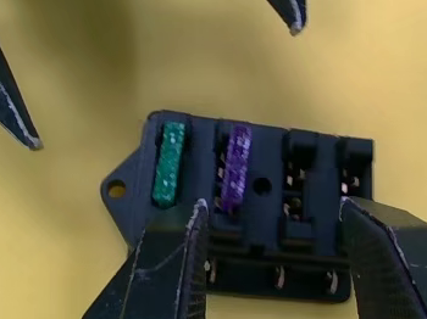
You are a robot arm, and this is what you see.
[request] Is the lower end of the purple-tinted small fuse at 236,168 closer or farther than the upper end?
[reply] Closer
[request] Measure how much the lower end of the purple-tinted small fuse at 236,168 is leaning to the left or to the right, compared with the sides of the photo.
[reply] 8 degrees left
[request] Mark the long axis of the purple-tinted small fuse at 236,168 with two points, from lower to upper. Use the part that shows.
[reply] 229,211 and 242,124
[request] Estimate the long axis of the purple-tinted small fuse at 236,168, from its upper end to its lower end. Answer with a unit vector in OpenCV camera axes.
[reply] x=-0.14, y=0.95, z=-0.27
